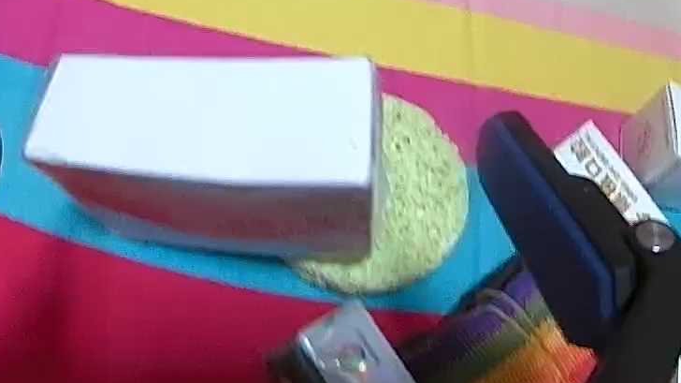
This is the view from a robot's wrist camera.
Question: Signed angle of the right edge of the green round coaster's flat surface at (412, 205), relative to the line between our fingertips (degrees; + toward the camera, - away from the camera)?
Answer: -8

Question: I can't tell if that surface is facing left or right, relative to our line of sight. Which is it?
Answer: right

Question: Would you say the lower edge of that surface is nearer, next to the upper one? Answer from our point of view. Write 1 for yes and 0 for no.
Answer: 1

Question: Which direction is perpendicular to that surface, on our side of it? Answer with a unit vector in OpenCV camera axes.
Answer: (0.28, -0.36, -0.89)

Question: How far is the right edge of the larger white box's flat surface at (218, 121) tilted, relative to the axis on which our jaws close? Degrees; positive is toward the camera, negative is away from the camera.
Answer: 12

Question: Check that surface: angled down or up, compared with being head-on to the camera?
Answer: up

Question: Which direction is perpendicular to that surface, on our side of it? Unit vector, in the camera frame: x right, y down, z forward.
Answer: (-0.06, -0.33, -0.94)

